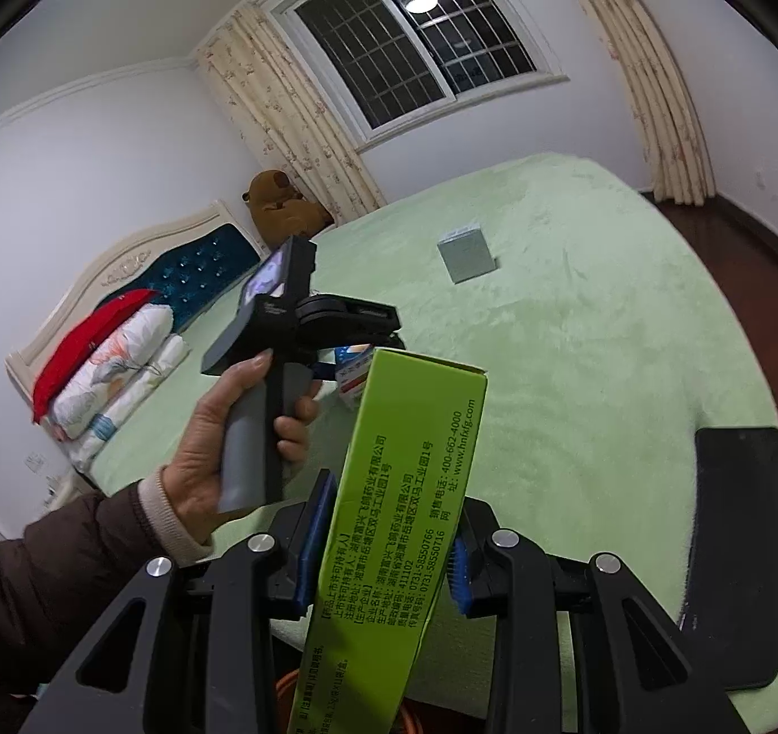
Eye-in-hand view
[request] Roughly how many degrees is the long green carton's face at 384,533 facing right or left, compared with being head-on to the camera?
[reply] Right by 5°.
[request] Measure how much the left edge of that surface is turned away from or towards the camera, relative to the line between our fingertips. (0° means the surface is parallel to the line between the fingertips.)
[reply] Towards the camera by 4°.
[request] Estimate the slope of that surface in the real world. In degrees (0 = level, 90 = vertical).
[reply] 53°.
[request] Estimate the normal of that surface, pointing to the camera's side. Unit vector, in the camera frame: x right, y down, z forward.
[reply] (0.09, -0.24, -0.97)
